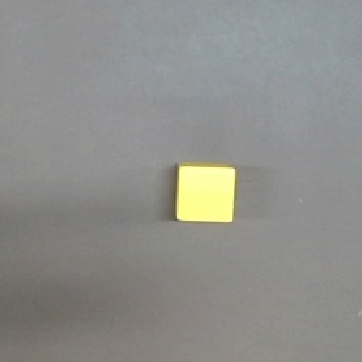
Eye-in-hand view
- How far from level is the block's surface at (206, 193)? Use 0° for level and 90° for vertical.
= 2 deg.
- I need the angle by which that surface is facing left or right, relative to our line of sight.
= Right by 3 deg.
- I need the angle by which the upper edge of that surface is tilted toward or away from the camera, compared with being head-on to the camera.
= Toward the camera by 6 deg.
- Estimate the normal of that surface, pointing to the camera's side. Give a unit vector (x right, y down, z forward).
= x=0.00, y=0.09, z=-1.00
